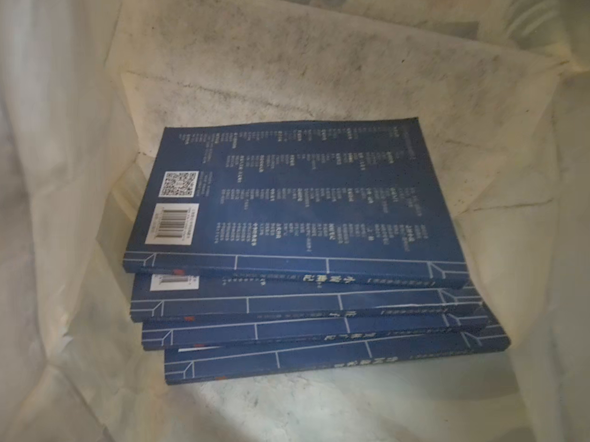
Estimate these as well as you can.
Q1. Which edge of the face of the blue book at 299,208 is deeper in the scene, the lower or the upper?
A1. The upper edge.

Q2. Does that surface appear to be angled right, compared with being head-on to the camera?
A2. Yes.

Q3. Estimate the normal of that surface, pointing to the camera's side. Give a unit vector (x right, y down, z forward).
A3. [0.12, -0.62, -0.78]

